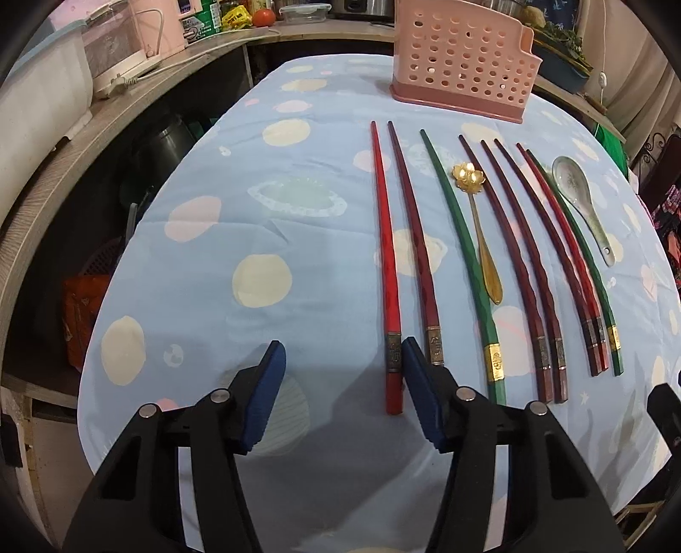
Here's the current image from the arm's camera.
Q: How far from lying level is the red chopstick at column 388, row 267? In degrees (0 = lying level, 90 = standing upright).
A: 0°
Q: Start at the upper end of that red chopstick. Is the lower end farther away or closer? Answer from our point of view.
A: Closer
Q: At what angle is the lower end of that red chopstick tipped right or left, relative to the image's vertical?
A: 4° right
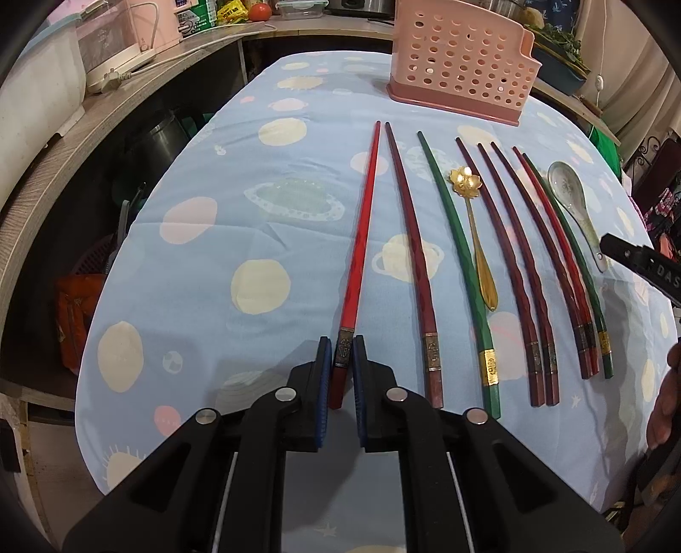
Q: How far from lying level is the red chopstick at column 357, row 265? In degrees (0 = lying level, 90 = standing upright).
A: 1°
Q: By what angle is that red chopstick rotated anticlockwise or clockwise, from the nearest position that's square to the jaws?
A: 13° clockwise
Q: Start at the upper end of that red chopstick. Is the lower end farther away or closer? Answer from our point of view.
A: Closer
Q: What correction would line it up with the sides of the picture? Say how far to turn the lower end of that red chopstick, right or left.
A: Turn it 9° right
